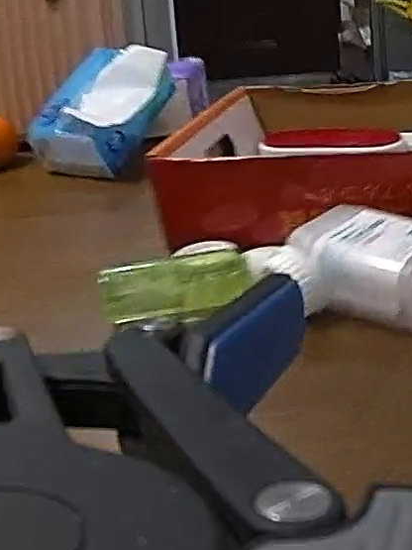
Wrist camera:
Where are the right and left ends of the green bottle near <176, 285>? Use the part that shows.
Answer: <253, 268> and <100, 301>
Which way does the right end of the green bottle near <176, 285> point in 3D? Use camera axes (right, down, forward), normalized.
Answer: (0.97, -0.23, 0.01)
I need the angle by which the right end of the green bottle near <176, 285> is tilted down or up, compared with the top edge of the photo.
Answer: up by 12°
